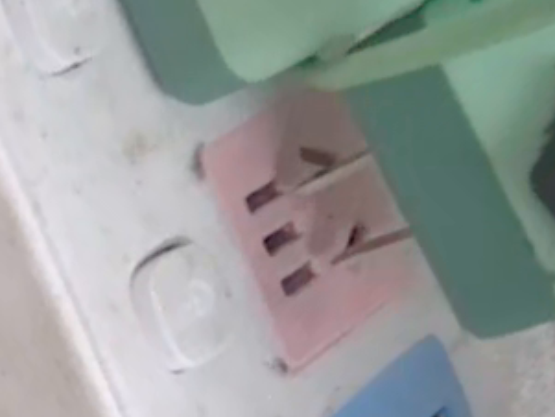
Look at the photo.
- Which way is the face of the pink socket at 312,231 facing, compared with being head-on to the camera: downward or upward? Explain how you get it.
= Normal (right, down, forward): x=0.72, y=-0.20, z=-0.66
Result: upward
